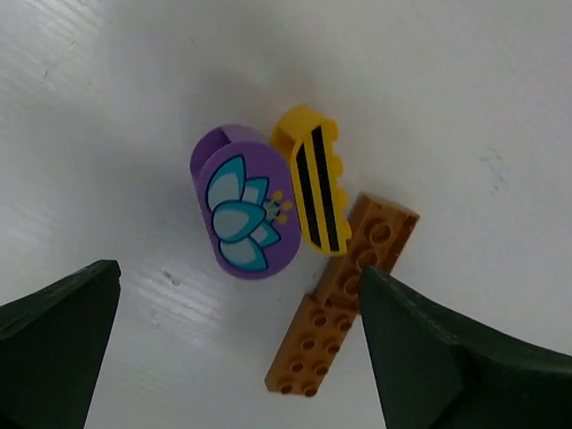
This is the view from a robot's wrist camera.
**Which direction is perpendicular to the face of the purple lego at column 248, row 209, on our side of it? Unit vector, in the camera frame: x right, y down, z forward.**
x=0.29, y=0.38, z=-0.88

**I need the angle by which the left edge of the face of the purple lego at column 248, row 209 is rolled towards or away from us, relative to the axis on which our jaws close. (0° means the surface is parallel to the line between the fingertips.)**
Towards by 14°

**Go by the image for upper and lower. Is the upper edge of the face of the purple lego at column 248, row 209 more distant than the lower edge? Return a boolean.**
False

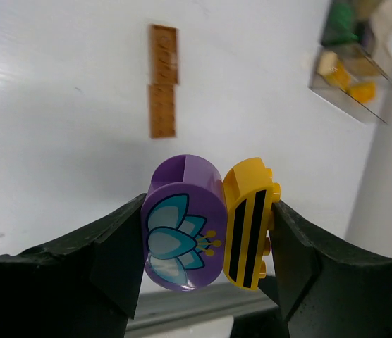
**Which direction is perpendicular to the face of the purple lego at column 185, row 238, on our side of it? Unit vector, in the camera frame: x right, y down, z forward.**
x=0.01, y=0.40, z=-0.92

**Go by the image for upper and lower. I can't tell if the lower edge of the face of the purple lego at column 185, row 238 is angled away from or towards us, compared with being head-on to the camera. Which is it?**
Away

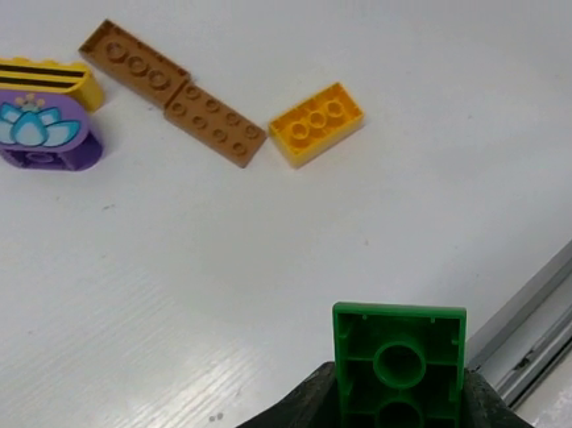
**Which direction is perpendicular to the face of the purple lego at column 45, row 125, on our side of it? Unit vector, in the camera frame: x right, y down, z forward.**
x=0.04, y=-0.31, z=-0.95

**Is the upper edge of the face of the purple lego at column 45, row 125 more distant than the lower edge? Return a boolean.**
True

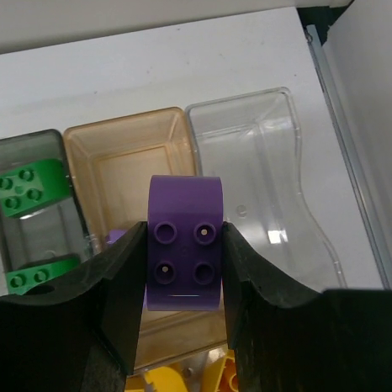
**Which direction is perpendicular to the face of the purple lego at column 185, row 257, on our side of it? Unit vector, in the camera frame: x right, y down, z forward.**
x=0.05, y=0.05, z=-1.00

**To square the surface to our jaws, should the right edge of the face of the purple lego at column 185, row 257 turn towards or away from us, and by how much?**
Turn it towards us by 3°

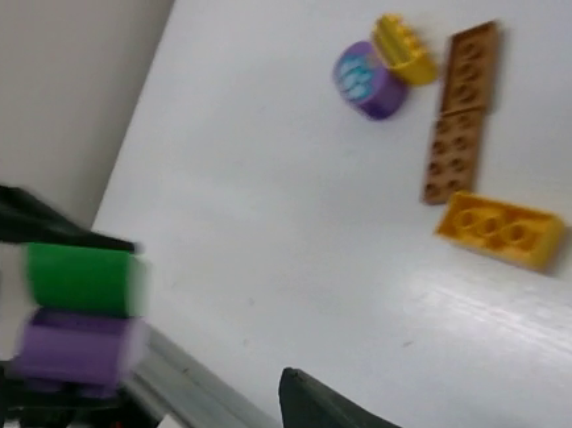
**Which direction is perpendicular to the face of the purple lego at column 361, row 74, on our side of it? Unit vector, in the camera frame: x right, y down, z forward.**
x=-0.66, y=-0.30, z=-0.69

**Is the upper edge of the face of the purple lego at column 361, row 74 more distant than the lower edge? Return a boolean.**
True

